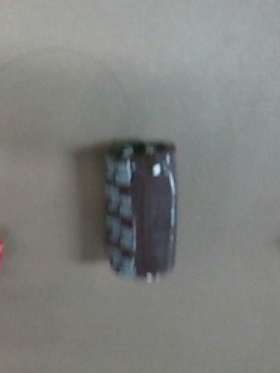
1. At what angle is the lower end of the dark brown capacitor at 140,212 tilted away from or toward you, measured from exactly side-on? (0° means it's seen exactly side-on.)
14° away from me
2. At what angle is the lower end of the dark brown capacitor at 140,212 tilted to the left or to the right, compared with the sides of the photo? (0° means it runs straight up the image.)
1° to the right
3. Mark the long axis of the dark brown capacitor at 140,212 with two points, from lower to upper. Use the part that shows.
142,281 and 139,140
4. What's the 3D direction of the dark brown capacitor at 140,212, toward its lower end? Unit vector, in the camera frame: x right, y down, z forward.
[0.06, 0.98, 0.21]
